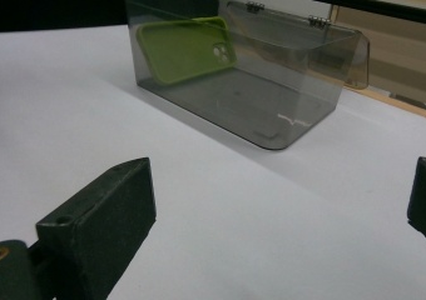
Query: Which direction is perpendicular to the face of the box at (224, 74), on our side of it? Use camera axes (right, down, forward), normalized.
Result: (-0.68, 0.41, -0.61)
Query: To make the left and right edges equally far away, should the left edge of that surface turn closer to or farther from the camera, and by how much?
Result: Turn it 42 degrees closer to the camera
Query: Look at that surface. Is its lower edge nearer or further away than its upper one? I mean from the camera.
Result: Further away
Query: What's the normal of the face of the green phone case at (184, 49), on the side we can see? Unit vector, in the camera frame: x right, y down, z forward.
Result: (-0.69, 0.41, -0.60)
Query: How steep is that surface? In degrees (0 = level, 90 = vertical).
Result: 90 degrees
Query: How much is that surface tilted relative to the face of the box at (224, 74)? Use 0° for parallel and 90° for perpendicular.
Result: 1 degree
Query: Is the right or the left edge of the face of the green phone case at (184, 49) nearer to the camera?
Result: Right
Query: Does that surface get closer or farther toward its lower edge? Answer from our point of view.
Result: Farther
